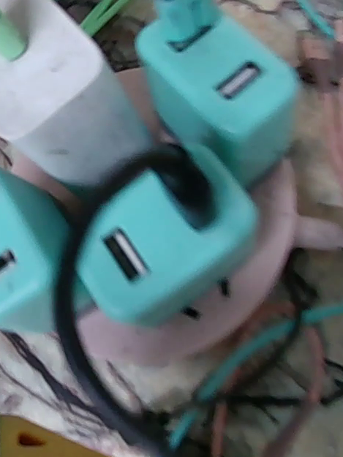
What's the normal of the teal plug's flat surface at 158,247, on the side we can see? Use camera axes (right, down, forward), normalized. (-0.10, -0.11, -0.99)
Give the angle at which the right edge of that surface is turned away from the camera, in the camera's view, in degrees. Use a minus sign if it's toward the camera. -7
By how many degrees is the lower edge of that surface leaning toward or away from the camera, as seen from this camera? Toward by 4 degrees
